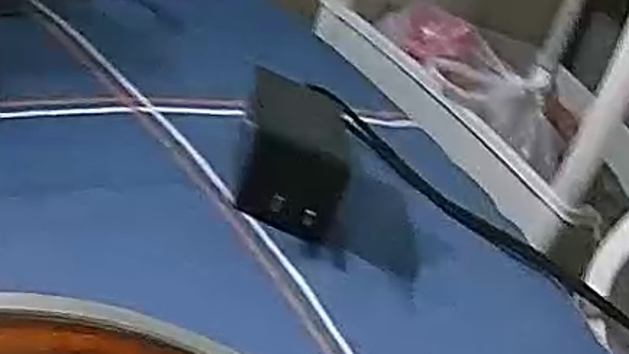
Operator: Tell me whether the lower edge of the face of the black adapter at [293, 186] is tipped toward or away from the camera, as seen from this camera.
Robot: away from the camera
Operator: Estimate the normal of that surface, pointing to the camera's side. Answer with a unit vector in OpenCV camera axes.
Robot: [0.05, 0.42, -0.91]
